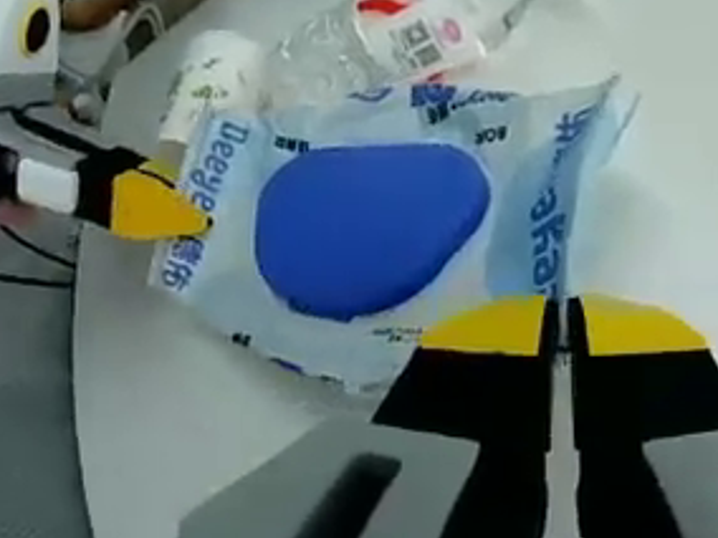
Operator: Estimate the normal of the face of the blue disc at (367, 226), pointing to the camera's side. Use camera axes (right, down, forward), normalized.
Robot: (-0.56, -0.42, -0.71)
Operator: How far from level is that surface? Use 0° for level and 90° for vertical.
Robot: 2 degrees
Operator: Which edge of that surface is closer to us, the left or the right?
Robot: The right edge
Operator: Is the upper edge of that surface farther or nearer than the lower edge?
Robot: Farther
